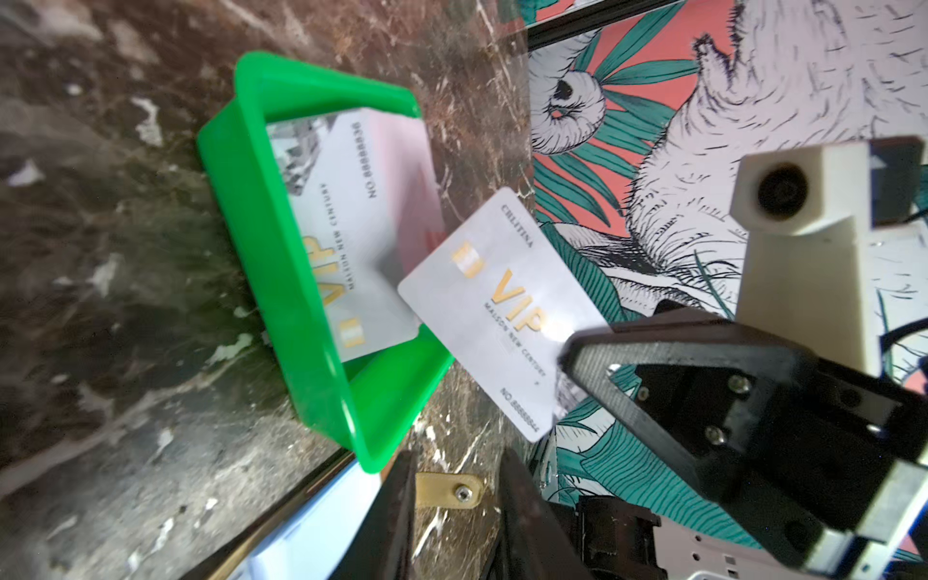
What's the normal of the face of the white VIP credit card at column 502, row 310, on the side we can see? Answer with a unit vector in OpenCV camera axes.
x=0.11, y=0.21, z=-0.97
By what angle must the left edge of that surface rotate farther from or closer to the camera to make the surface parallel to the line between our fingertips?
Turn it 4 deg farther from the camera
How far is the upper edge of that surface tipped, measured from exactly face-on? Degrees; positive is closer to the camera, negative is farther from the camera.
16
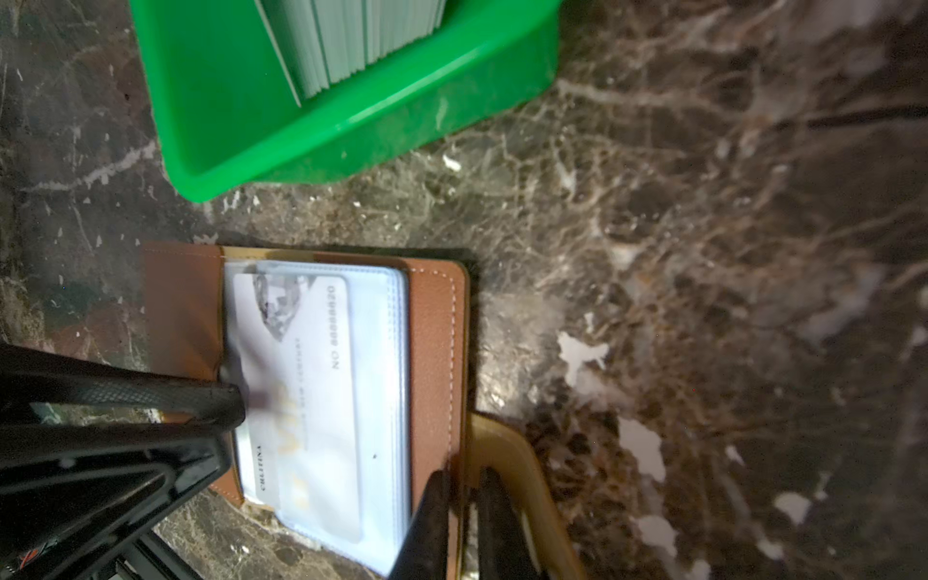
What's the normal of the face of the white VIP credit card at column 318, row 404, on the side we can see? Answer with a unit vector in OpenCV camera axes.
x=-0.39, y=0.12, z=-0.91
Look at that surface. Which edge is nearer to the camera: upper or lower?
Upper
